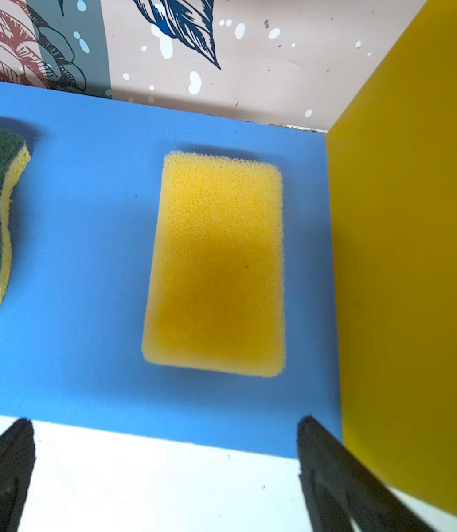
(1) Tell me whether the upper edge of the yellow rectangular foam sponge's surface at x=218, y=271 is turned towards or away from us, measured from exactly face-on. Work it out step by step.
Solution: Normal (right, down, forward): x=0.25, y=-0.30, z=-0.92
Result: away from us
